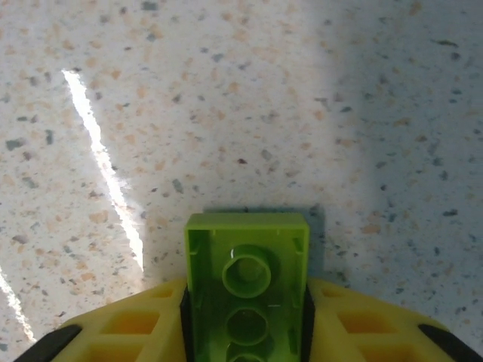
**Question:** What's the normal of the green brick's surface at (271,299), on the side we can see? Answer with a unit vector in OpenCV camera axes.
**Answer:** (0.00, 0.17, -0.99)

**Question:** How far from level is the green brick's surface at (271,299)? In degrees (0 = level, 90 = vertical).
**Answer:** 4°

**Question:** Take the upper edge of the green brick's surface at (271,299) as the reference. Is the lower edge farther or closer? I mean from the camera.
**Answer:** farther

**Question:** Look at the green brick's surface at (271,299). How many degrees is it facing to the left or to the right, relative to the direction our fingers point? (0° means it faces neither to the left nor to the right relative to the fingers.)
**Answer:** 1° to the right

